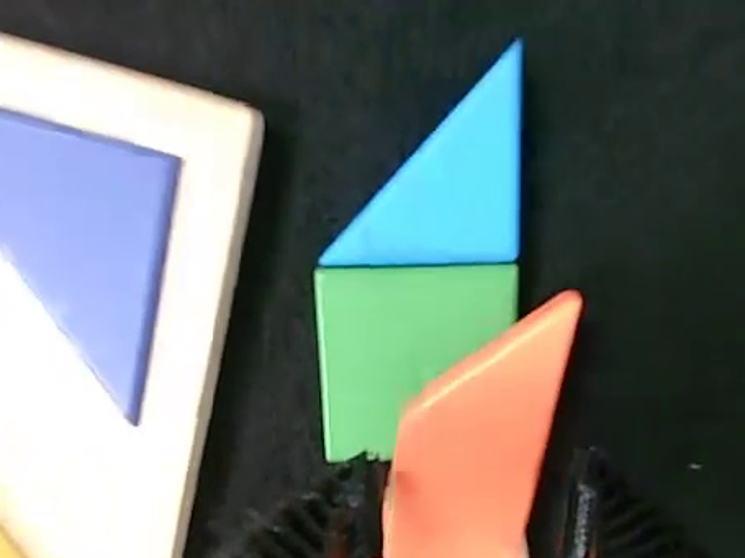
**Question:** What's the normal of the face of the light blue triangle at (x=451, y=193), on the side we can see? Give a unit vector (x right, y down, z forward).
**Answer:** (-0.06, 0.14, -0.99)

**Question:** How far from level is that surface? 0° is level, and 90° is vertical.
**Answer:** 2 deg

